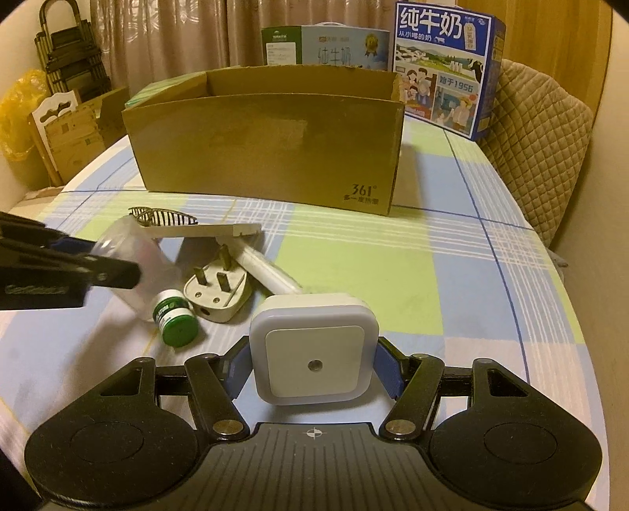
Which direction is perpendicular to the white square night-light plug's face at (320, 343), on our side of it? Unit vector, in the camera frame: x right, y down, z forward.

[0.11, 0.28, -0.95]

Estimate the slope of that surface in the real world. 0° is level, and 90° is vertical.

63°.

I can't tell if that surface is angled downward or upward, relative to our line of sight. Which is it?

Down.

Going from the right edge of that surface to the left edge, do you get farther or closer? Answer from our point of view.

Closer.

